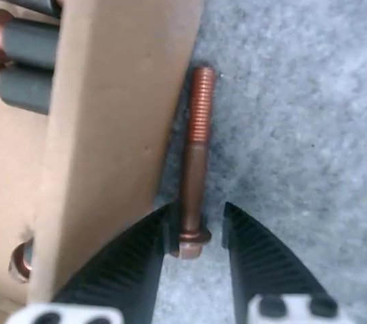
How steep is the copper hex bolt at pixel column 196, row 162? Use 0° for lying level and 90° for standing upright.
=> 7 degrees.
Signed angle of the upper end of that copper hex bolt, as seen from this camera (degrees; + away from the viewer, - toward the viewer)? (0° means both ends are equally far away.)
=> -7
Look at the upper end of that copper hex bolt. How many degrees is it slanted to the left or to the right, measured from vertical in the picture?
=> To the right by 4 degrees.
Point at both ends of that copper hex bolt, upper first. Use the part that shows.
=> column 203, row 66 and column 188, row 258
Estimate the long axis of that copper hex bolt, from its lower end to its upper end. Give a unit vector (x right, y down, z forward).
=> [0.07, -0.99, -0.11]
